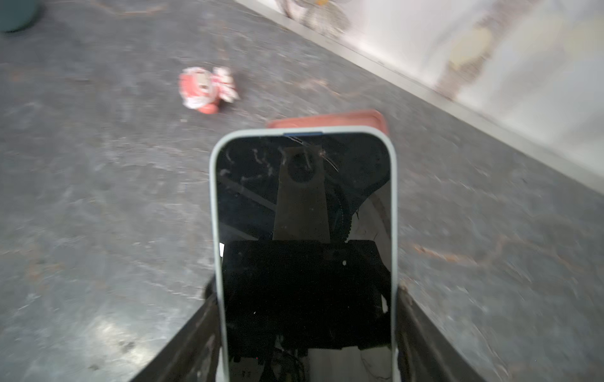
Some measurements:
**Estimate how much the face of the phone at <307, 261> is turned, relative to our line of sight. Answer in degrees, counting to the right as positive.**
-1

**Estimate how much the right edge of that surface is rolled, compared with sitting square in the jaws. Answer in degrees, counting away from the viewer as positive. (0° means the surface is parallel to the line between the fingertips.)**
-2

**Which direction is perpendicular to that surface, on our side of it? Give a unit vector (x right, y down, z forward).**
[-0.04, 0.05, -1.00]

